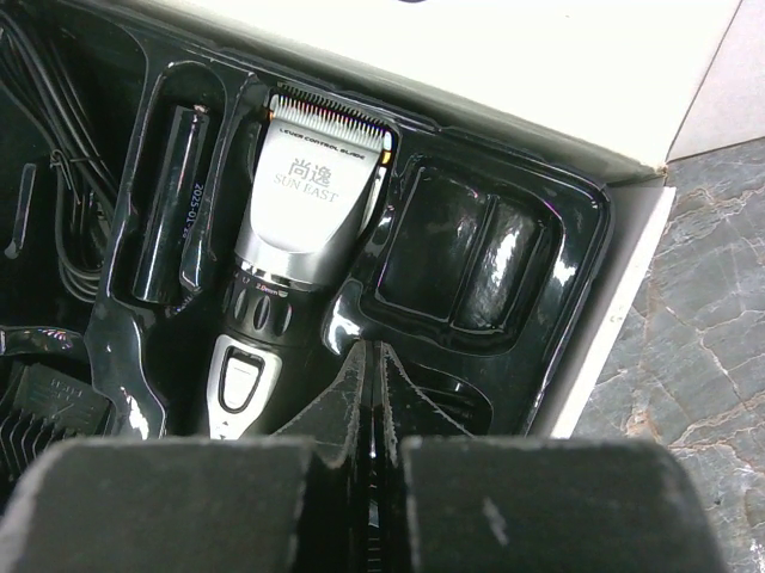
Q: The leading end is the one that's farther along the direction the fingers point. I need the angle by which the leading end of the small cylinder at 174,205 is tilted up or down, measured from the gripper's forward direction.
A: 53 degrees up.
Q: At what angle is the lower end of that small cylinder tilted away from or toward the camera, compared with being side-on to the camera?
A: 9 degrees away.
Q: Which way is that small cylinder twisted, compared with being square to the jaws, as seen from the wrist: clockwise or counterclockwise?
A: Clockwise.
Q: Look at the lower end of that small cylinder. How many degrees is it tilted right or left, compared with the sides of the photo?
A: 14 degrees left.
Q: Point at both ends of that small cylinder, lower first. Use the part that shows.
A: 150,302 and 198,105
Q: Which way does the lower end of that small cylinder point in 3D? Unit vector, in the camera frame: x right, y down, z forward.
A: x=-0.32, y=0.93, z=0.19
